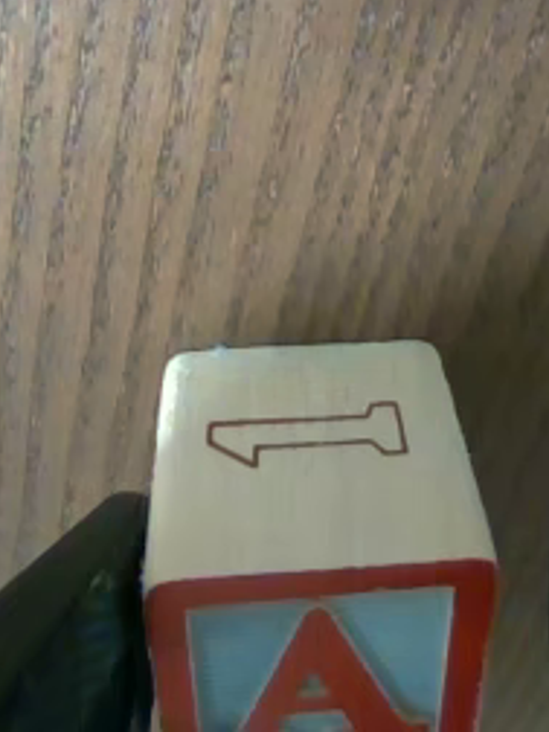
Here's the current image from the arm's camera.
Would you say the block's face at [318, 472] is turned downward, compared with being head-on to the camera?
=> No
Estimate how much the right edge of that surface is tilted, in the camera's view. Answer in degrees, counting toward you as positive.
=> 4
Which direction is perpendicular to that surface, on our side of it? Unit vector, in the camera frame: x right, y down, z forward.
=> (-0.07, -0.75, -0.66)
